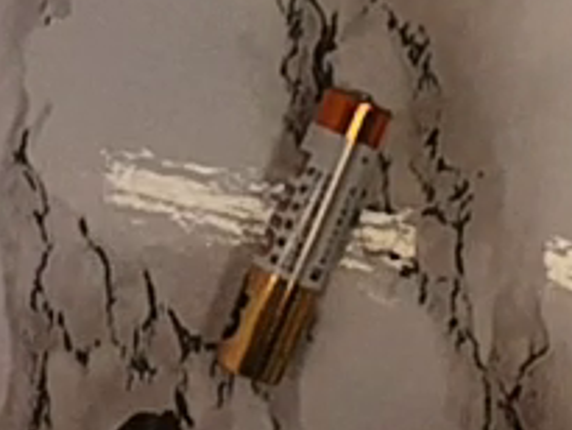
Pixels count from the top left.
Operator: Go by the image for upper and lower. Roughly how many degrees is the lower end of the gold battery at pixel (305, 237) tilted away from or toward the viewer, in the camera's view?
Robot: 7° away from the viewer
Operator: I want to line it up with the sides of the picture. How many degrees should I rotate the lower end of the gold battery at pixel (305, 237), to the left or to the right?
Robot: turn it 23° to the right
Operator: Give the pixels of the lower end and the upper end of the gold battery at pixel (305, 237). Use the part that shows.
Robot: (245, 378) and (365, 97)
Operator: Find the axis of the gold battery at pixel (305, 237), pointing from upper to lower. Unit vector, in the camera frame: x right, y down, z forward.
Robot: (-0.39, 0.91, 0.10)
